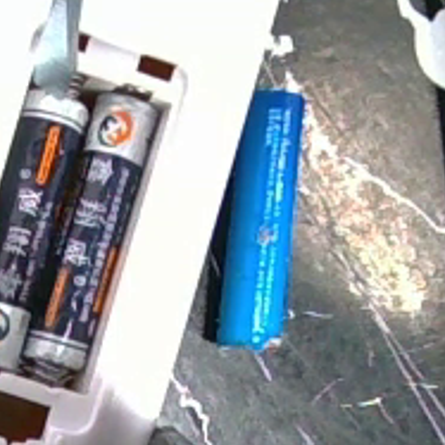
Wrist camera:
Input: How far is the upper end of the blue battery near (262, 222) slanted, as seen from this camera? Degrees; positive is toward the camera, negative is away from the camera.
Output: -6
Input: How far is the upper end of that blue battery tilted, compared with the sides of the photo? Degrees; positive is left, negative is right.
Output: -8
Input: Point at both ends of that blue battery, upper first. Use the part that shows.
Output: (280, 90) and (245, 349)
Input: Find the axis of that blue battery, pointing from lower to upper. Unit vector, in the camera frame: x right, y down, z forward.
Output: x=0.12, y=-0.99, z=0.10
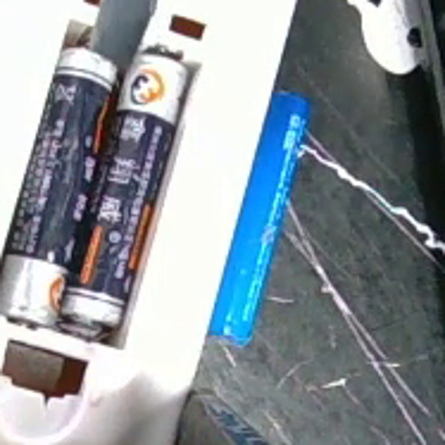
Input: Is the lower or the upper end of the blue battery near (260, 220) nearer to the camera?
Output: the lower end
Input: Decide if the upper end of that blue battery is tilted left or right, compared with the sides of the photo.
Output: right
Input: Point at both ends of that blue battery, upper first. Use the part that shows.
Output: (292, 94) and (227, 342)
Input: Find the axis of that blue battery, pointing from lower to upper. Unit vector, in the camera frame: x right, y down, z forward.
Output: x=0.24, y=-0.96, z=0.16
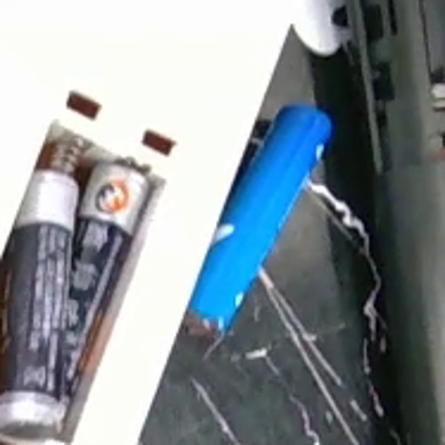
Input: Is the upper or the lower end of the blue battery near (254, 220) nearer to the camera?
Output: the lower end
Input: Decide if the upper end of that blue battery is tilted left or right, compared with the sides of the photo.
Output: right
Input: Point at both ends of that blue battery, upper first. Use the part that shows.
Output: (311, 106) and (201, 325)
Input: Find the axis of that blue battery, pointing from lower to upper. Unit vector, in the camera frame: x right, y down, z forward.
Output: x=0.39, y=-0.82, z=0.41
